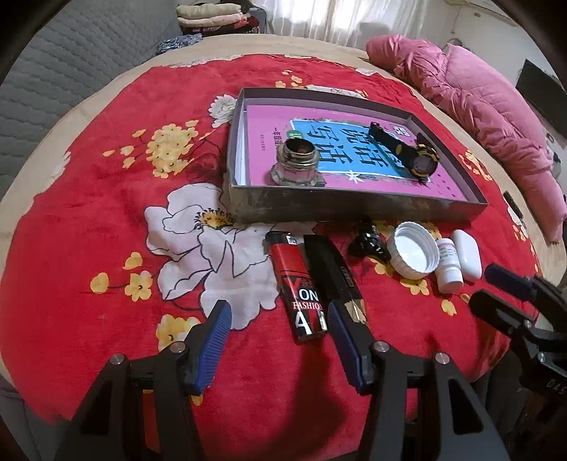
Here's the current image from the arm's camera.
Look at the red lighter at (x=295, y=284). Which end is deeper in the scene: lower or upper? The upper end
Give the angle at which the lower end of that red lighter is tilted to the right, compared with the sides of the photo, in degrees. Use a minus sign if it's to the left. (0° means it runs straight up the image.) 19
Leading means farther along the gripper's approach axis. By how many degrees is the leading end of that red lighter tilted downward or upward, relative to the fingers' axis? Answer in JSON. {"direction": "up", "degrees": 41}
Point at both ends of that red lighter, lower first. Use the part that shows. (x=315, y=339) and (x=276, y=229)
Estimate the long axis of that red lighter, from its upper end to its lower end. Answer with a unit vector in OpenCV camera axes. (0.28, 0.75, -0.60)
